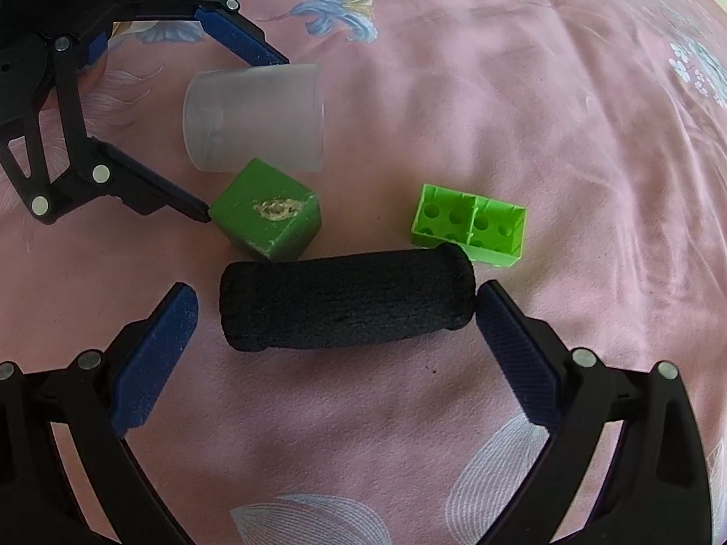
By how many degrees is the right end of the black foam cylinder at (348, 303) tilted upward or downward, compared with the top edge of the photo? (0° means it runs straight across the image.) 4° up
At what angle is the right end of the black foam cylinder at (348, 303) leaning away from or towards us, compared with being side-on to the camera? 1° away
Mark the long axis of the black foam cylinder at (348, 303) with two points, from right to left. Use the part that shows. (476, 288) and (219, 307)
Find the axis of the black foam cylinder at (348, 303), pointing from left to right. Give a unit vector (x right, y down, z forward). x=1.00, y=-0.08, z=0.06
